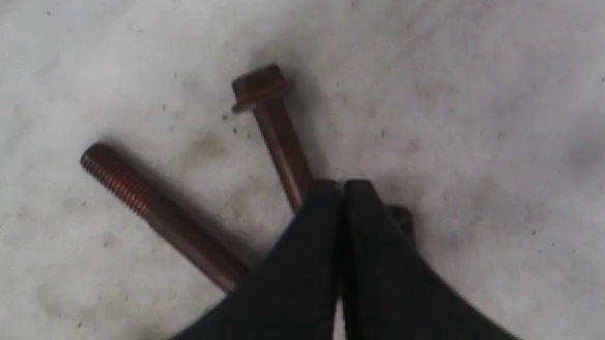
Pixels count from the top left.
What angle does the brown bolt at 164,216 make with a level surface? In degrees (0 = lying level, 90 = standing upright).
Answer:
4 deg
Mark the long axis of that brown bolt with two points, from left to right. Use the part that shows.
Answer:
87,150 and 240,282
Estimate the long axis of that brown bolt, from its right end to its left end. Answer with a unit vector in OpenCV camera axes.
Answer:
(-0.77, -0.64, -0.04)
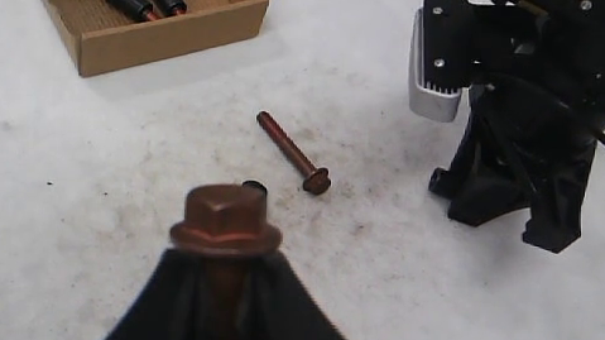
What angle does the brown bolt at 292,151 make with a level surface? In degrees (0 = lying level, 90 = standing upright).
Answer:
6 deg
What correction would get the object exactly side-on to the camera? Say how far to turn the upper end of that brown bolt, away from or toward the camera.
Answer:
Turn it 30 deg toward the camera
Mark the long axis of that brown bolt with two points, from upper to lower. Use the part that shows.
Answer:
258,113 and 326,190
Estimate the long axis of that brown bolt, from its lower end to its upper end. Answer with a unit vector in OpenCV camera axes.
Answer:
(-0.57, -0.68, 0.46)
